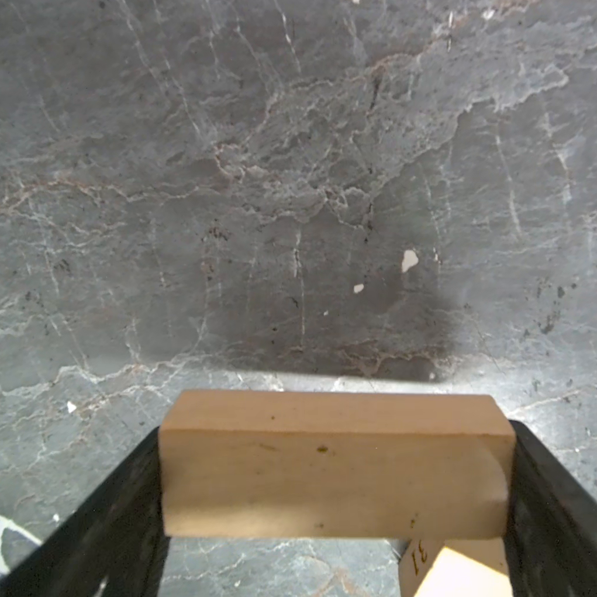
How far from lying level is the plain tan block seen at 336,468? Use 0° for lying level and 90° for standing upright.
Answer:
1 degree
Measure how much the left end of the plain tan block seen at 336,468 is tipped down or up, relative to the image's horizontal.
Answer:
0 degrees
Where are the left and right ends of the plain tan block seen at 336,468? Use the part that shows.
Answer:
152,467 and 520,468
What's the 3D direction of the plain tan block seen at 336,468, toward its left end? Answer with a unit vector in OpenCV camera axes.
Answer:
[-0.99, -0.01, 0.10]
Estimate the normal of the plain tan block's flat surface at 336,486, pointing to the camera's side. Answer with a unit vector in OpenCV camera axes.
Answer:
[-0.10, 0.31, -0.94]
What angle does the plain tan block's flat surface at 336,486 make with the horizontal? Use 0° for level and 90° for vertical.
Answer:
1 degree
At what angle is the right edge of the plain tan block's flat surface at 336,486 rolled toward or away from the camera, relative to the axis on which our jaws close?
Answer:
1 degree toward
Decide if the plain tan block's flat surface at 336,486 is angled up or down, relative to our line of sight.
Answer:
down
